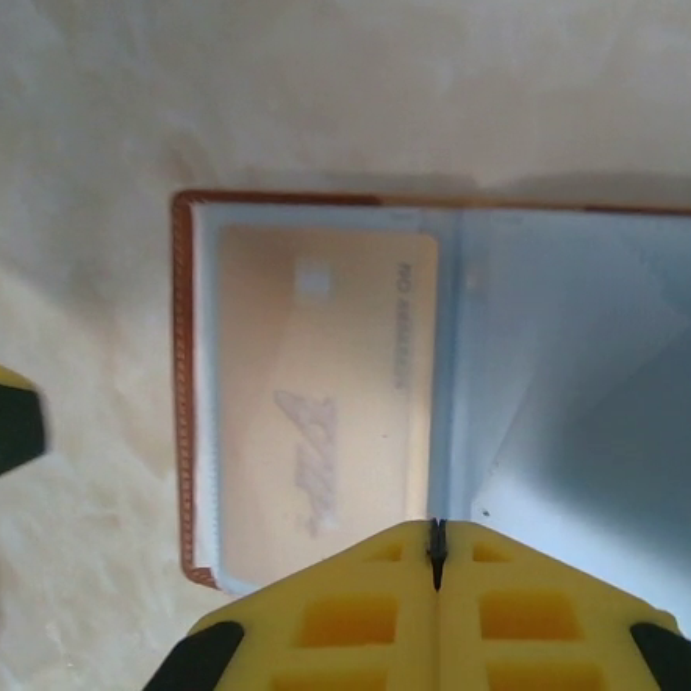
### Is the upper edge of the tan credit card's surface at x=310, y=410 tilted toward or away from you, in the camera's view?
toward

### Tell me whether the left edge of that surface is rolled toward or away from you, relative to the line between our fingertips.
away

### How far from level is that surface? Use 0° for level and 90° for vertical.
3 degrees

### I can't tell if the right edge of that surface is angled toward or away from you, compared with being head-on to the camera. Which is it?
toward

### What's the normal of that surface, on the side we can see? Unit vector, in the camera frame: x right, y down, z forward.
x=-0.59, y=0.15, z=-0.79

